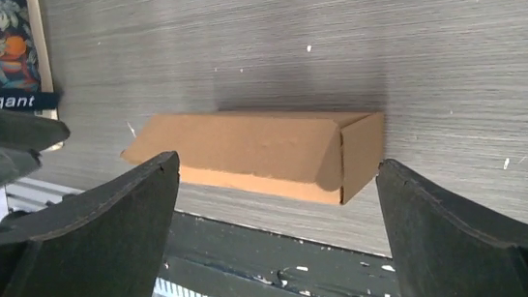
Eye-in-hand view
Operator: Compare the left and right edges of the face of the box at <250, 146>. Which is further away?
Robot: left
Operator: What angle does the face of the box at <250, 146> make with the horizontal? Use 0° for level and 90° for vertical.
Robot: 49 degrees
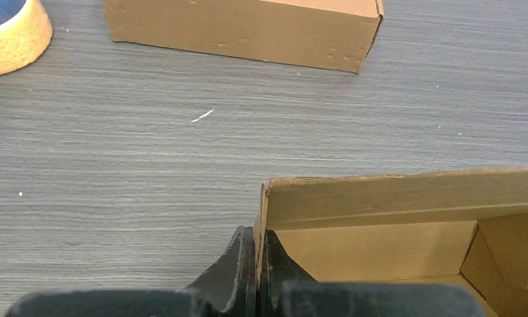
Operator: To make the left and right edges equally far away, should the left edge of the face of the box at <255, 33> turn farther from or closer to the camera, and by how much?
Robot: turn it 5 degrees closer to the camera
